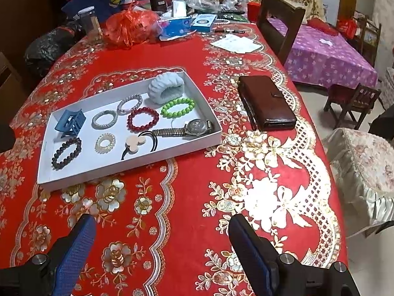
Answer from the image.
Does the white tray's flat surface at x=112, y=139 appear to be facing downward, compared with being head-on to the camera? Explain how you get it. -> Normal (right, down, forward): x=-0.02, y=-0.62, z=-0.78
Result: No
